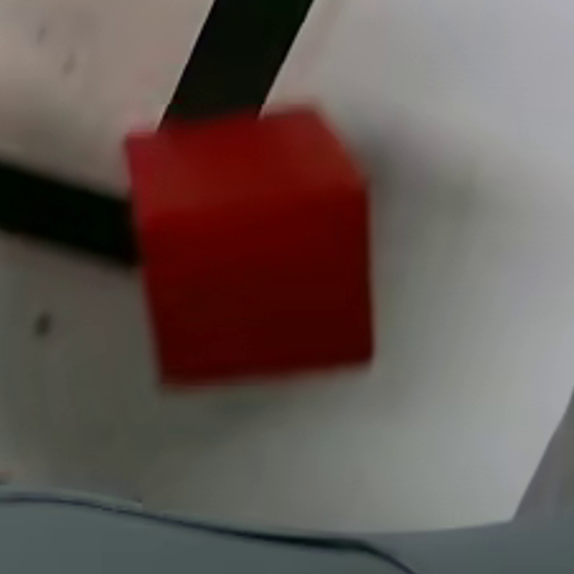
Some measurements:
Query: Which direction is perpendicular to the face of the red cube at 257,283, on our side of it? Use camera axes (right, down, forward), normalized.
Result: (0.19, 0.45, -0.87)
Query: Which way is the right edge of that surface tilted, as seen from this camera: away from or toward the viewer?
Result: Away
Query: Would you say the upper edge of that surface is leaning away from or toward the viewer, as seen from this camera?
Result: Toward
